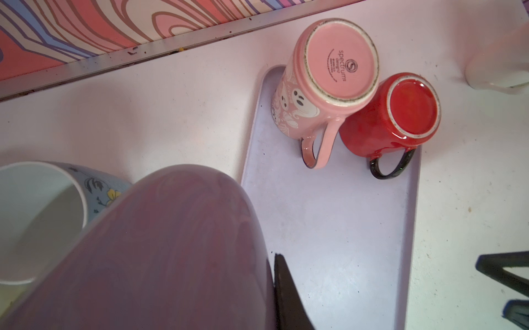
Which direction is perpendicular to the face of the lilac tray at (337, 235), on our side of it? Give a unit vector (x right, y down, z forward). x=0.14, y=-0.08, z=-0.99
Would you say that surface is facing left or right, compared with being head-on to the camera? right
